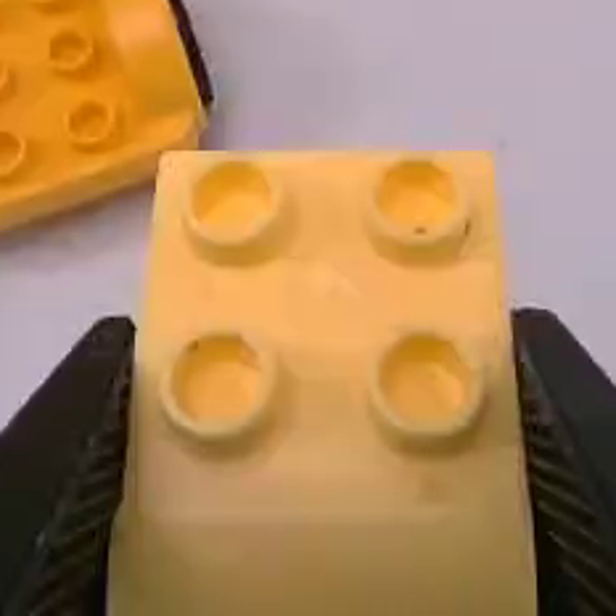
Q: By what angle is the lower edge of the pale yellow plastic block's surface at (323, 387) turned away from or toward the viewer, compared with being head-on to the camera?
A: toward by 18 deg
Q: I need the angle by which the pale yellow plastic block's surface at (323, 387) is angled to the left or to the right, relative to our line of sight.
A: right by 1 deg
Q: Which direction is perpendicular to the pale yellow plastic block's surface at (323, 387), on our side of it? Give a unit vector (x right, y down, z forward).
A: x=0.01, y=-0.38, z=-0.93
